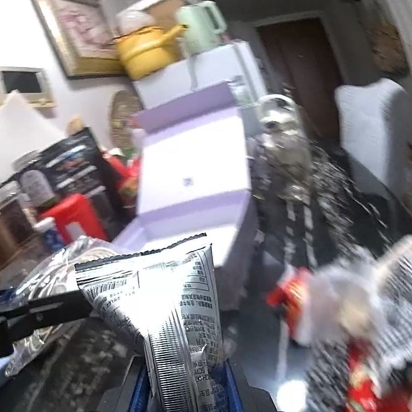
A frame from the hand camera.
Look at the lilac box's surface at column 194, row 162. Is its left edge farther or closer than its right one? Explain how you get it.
Normal (right, down, forward): (-0.41, -0.42, -0.81)
Result: Farther
